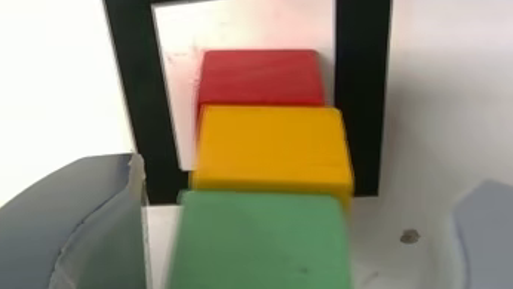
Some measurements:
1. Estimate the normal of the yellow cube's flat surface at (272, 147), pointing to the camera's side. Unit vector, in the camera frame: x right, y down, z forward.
[0.02, -0.82, -0.57]
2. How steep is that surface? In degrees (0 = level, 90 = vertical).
87 degrees
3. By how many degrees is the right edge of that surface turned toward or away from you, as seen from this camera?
away by 4 degrees
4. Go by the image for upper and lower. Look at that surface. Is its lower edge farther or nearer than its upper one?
nearer
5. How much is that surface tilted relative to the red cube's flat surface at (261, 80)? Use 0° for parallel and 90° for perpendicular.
3 degrees
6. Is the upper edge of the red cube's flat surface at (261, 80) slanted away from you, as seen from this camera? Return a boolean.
true
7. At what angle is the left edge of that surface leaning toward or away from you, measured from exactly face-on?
toward by 2 degrees
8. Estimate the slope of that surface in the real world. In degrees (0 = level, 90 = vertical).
90 degrees
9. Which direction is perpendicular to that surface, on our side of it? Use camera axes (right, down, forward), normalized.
[0.02, -0.85, -0.52]
